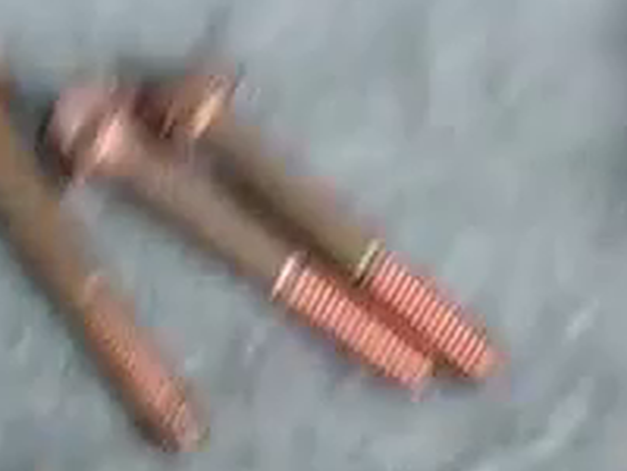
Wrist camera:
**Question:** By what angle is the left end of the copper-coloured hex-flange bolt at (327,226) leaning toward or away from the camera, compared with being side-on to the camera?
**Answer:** Away by 3°.

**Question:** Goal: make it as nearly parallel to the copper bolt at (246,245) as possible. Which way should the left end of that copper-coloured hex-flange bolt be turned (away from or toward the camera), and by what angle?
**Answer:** Turn it toward the camera by 3°.

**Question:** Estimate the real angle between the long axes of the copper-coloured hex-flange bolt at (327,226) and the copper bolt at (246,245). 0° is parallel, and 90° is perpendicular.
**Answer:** 5°.

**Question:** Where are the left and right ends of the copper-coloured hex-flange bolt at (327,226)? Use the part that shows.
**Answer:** (157,75) and (492,371)

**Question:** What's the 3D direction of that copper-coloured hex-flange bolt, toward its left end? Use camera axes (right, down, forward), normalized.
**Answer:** x=-0.76, y=-0.65, z=0.06

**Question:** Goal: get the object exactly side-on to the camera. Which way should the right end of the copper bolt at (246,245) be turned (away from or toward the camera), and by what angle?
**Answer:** Turn it away from the camera by 2°.

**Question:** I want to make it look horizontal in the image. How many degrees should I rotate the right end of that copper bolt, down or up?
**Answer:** Turn it up by 38°.

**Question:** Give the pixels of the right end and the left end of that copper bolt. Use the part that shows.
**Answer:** (425,381) and (59,101)

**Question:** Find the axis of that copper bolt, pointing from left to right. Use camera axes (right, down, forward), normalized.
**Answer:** x=0.80, y=0.60, z=0.00

